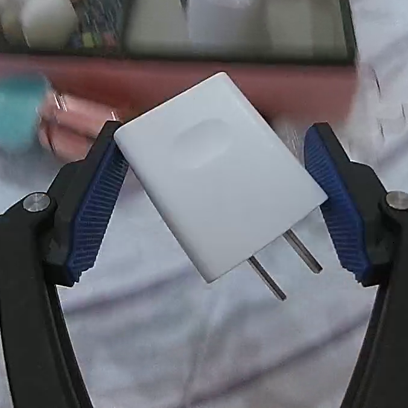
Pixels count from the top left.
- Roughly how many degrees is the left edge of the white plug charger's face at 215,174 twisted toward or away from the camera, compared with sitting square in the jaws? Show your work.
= Normal (right, down, forward): x=-0.03, y=-0.24, z=-0.97
Line between the fingertips: x=1.00, y=0.01, z=-0.02
Result: away from the camera by 1 degree
